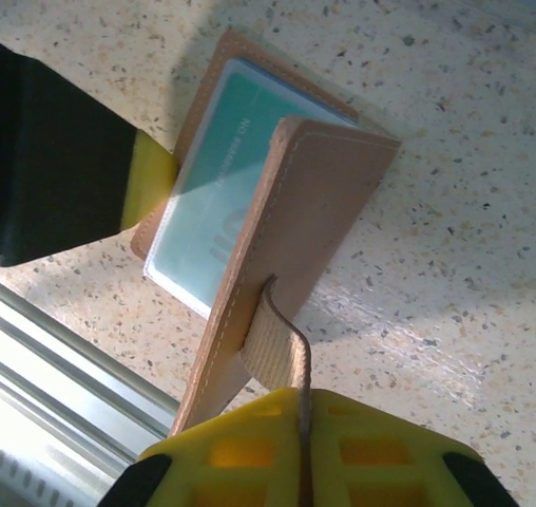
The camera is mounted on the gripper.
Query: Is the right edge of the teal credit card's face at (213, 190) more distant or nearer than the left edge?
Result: Nearer.
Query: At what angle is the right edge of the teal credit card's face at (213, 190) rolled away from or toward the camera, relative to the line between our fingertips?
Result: Toward by 18°.
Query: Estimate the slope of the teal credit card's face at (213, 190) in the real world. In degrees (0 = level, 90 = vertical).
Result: 6°.
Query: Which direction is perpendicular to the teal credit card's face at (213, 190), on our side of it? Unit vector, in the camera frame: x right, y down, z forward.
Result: (-0.38, 0.15, -0.91)
